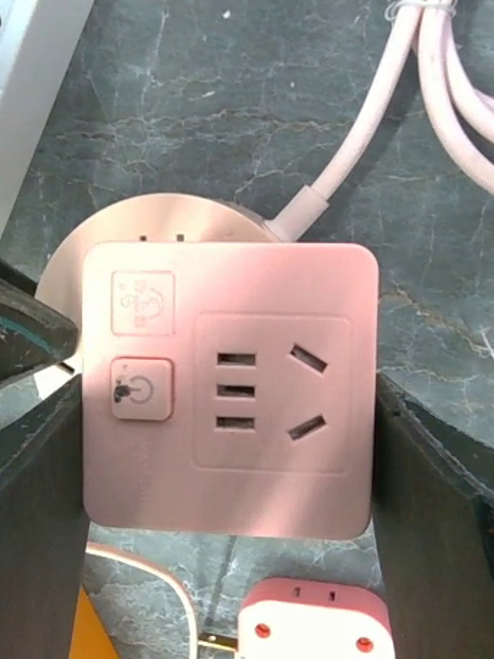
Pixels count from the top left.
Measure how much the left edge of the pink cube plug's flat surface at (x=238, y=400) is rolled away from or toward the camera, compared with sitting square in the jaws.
away by 6 degrees
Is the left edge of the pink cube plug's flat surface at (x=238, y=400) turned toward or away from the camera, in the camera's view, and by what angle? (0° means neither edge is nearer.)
away by 6 degrees
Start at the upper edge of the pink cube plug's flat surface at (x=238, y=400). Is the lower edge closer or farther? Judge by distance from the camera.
farther
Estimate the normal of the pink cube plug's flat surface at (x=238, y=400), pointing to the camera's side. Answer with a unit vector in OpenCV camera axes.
x=-0.09, y=0.12, z=-0.99
